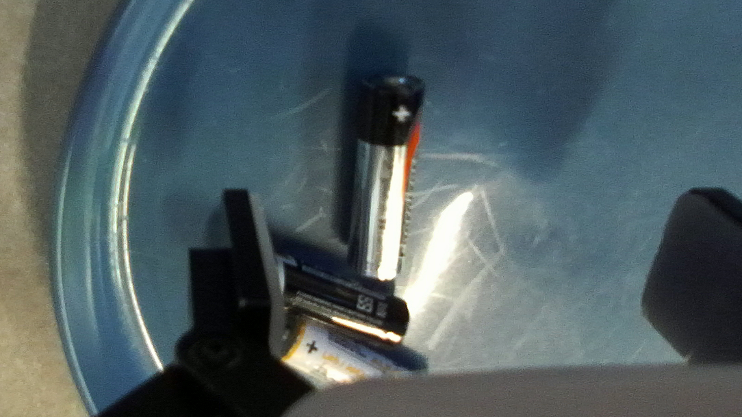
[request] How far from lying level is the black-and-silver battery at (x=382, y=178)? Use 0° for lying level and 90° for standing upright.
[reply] 2°.
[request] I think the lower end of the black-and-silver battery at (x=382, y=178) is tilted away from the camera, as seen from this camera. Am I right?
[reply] Yep.
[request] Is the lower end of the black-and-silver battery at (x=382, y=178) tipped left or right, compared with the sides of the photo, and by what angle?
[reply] 4° left.
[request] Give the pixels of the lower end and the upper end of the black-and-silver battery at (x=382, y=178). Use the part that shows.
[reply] (x=375, y=279) and (x=389, y=75)
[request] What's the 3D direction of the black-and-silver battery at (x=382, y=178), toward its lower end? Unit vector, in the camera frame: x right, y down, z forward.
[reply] x=-0.06, y=0.92, z=0.39
